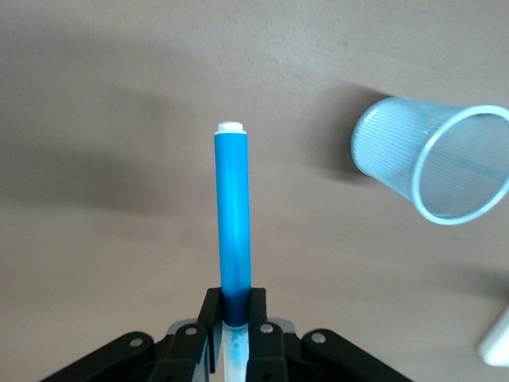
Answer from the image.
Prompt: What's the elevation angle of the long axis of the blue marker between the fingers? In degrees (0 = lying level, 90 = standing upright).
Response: 17°.

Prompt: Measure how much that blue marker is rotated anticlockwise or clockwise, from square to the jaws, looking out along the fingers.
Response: 1° anticlockwise.

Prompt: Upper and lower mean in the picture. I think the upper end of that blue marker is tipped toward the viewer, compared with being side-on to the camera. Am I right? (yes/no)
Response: Yes.

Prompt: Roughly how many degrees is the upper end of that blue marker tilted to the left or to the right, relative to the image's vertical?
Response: 2° left.

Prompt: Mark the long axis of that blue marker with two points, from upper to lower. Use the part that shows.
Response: [230, 122] and [238, 381]

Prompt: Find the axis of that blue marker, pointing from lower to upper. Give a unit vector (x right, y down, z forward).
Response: [-0.02, -0.99, -0.13]

